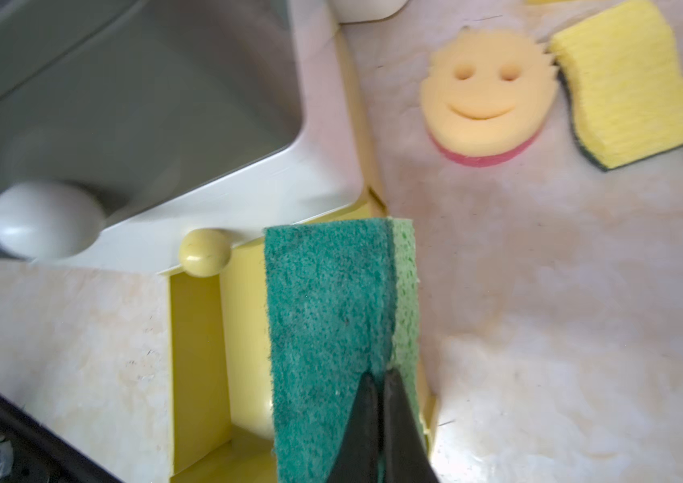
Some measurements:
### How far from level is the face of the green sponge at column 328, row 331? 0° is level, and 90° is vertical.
17 degrees.

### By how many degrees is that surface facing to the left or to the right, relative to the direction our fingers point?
34 degrees to the left.

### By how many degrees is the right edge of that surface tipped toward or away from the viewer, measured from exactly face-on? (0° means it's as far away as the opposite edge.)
42 degrees toward the viewer.

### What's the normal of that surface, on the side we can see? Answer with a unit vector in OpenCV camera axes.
(-0.62, -0.03, -0.78)

